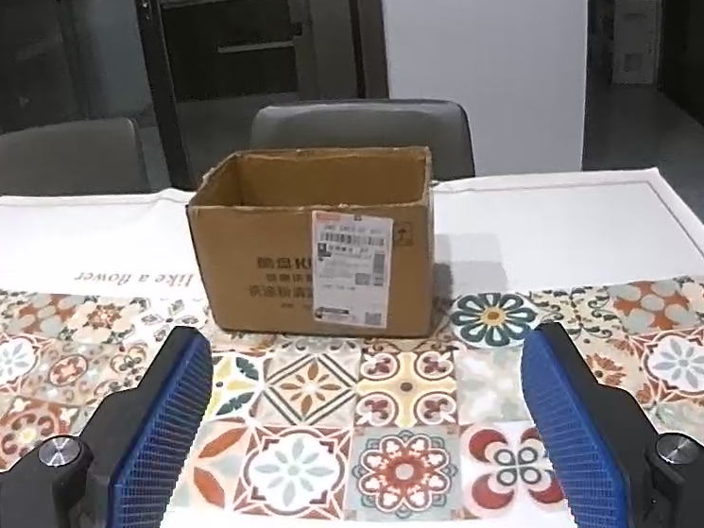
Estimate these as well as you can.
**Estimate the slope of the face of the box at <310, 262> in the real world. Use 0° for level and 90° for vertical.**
89°

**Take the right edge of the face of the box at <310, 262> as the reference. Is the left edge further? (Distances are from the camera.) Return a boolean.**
True

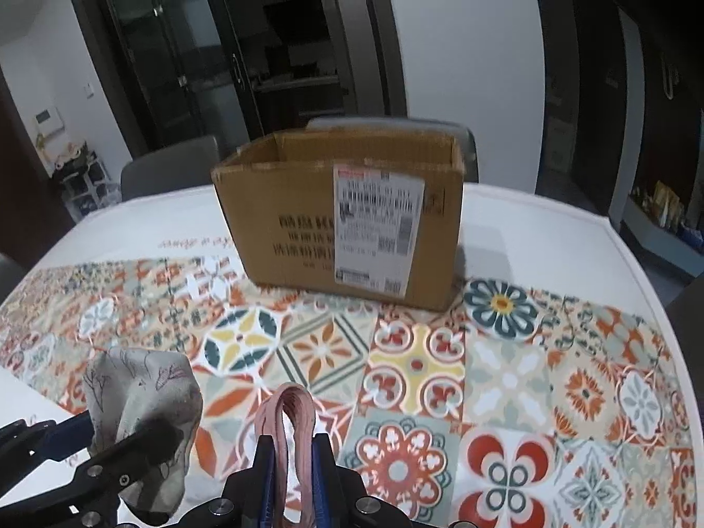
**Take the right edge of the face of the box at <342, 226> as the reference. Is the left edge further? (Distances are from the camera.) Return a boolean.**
True

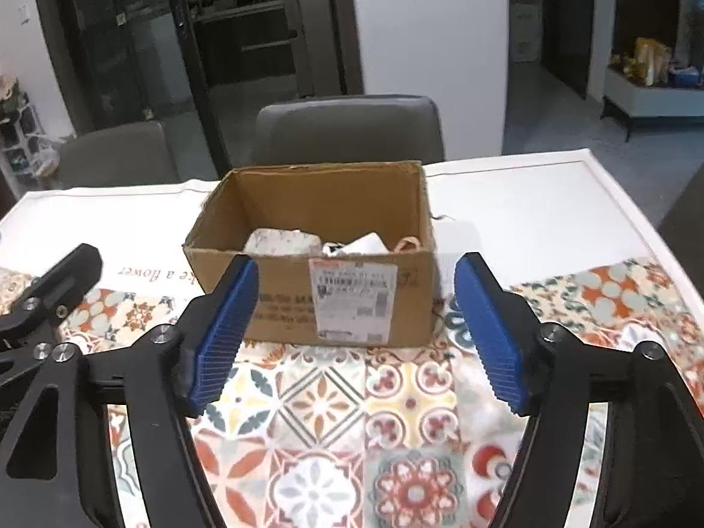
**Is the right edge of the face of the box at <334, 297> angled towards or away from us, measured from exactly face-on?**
Towards

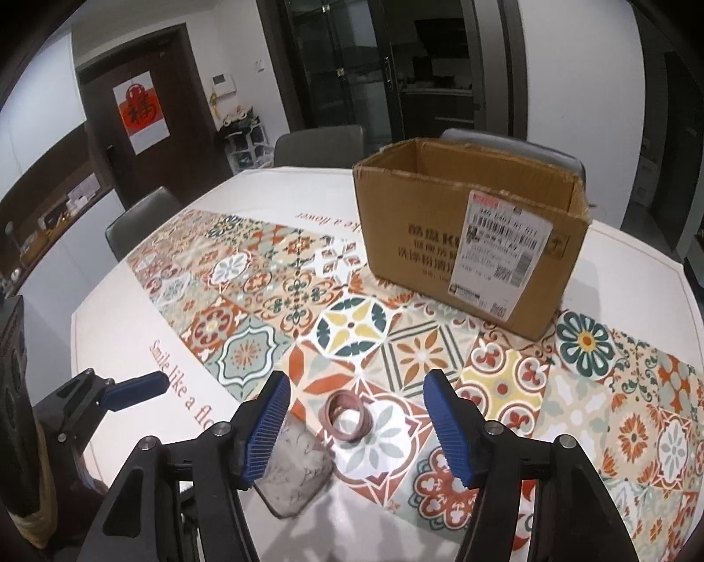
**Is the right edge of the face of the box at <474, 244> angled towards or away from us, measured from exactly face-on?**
Towards

